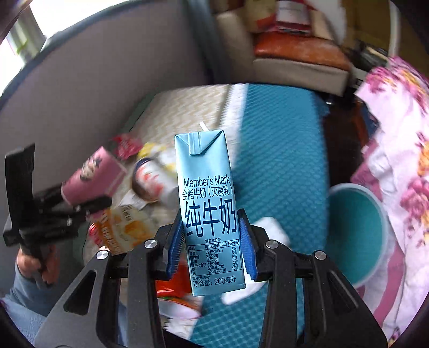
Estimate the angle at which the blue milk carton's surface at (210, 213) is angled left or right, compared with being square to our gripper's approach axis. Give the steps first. Normal (right, down, forward): (0.04, -0.22, -0.98)
Fingers: (-0.02, -0.26, 0.96)
Result: 1° right
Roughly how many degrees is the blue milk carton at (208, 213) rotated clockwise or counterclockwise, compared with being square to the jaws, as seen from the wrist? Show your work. Ends: upper (201, 131); lower (217, 293)
Axis, lower to upper (right, down, forward): (-0.10, -0.97, 0.21)
Fingers: (-0.02, -0.26, 0.96)
Result: 7° counterclockwise
